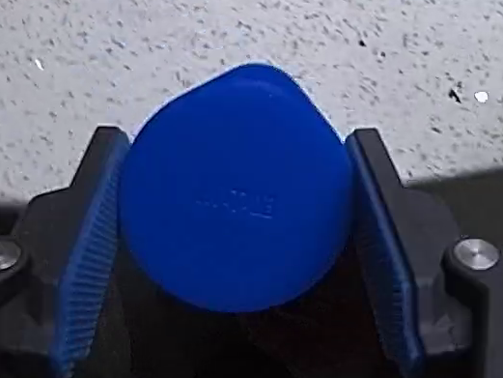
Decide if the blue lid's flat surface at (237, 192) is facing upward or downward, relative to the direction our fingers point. Up.
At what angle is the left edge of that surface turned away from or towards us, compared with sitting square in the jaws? Away by 2 degrees.
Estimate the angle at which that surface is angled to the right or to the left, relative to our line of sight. 0 degrees.
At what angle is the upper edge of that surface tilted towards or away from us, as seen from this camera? Towards by 2 degrees.
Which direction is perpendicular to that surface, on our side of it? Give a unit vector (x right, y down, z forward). x=0.02, y=0.03, z=-1.00
